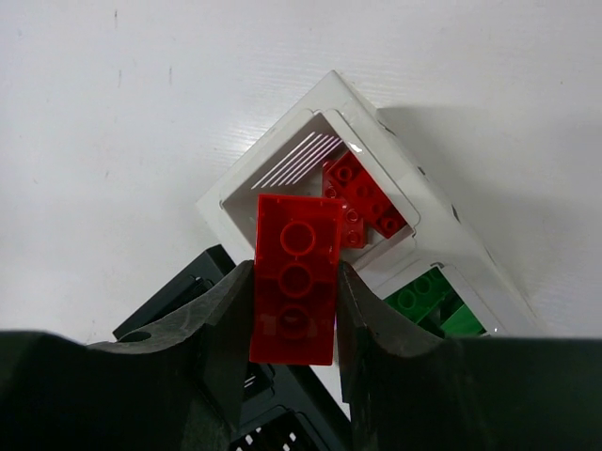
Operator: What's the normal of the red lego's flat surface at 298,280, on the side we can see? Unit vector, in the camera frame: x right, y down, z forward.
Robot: (-0.02, 0.03, -1.00)
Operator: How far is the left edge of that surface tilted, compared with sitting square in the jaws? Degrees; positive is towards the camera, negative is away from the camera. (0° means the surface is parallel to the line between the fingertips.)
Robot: 0
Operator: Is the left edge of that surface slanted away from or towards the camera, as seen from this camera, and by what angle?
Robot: Away from the camera by 2 degrees
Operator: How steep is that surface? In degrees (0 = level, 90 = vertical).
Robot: 21 degrees
